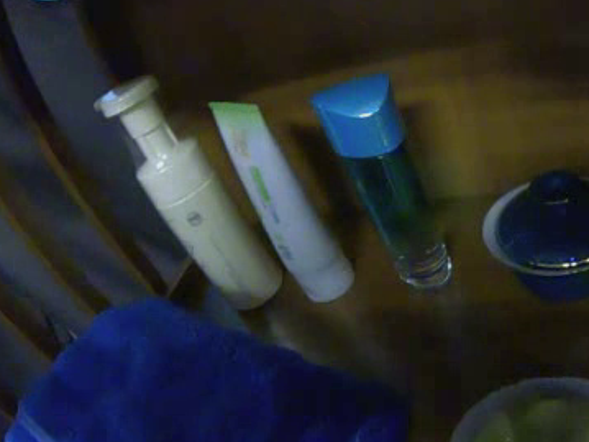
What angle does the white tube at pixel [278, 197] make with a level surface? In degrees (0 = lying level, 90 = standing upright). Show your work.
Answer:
Ends: lower [338, 296]; upper [226, 96]
Axis, upper to lower (right, down, forward): (0.43, 0.80, 0.40)
Up: (-0.45, -0.74, -0.51)
Result: 83 degrees
